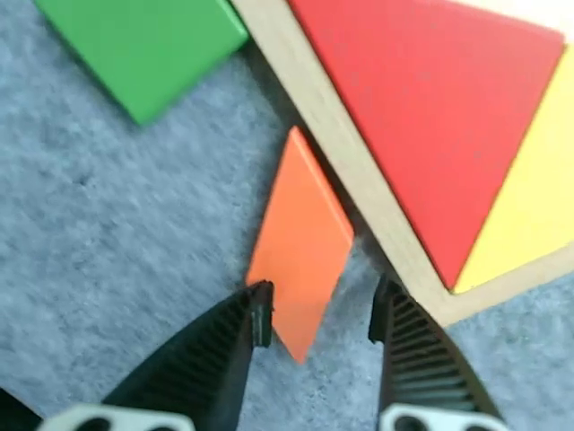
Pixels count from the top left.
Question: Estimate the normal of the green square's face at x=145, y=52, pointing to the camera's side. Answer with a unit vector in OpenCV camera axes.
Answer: [-0.03, 0.40, -0.92]

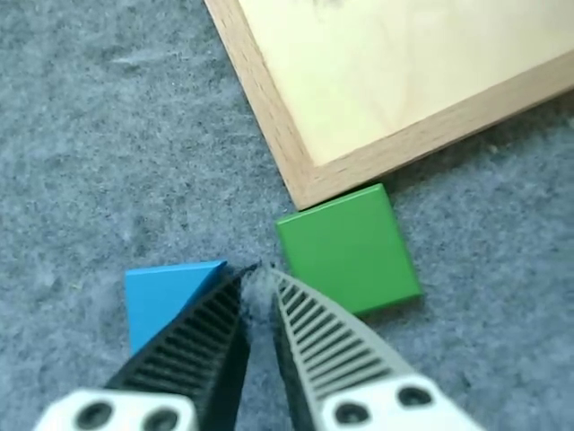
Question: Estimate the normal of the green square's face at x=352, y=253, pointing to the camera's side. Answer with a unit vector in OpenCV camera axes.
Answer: [-0.17, -0.06, -0.98]

